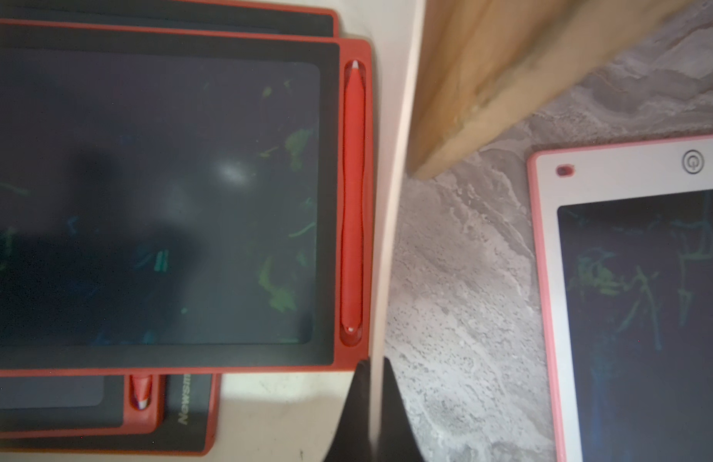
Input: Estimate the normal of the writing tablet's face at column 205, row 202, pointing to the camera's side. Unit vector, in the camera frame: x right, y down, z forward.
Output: x=0.09, y=-0.02, z=-1.00
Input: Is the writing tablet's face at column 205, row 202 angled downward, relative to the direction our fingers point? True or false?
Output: false
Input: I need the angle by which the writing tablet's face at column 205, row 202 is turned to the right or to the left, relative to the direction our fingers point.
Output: right by 10 degrees
